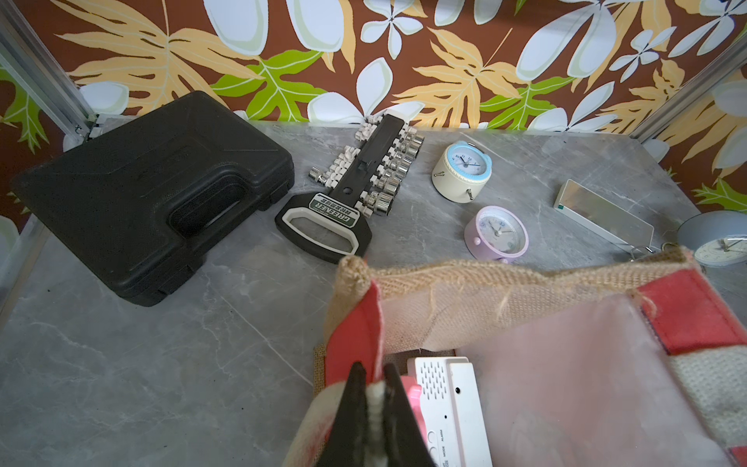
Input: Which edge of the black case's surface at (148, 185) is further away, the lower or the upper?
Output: upper
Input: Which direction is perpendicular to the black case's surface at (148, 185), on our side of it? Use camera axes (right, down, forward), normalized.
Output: x=0.17, y=-0.50, z=-0.85
